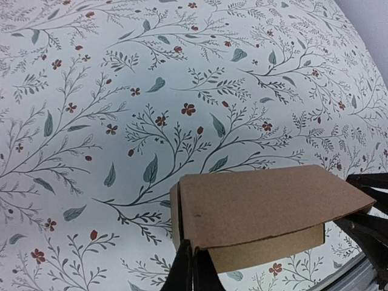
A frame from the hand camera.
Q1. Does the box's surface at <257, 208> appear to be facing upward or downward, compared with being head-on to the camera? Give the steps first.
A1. Normal (right, down, forward): (0.01, -0.95, -0.30)
Result: up

